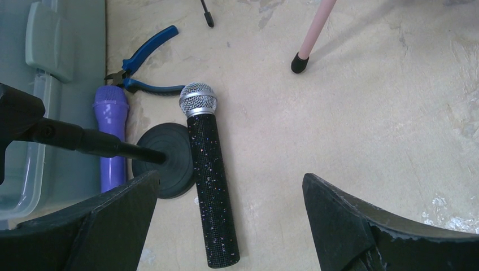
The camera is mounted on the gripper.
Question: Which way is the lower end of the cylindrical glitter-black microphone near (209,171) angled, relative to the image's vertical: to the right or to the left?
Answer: Right

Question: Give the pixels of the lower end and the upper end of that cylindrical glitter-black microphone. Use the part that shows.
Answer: (225,266) and (194,82)

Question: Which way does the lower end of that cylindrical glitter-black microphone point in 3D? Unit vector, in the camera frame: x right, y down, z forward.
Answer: (0.19, 0.96, -0.22)

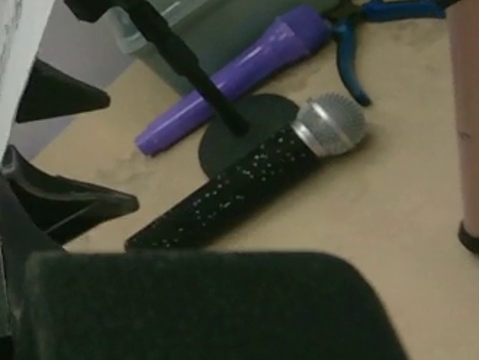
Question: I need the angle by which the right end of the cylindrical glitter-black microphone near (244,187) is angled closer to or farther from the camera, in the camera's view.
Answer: Closer by 9 degrees

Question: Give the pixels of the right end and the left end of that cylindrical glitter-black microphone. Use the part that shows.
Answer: (362,110) and (134,258)

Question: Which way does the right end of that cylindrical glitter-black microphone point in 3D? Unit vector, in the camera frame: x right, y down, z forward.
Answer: (0.81, -0.57, -0.16)

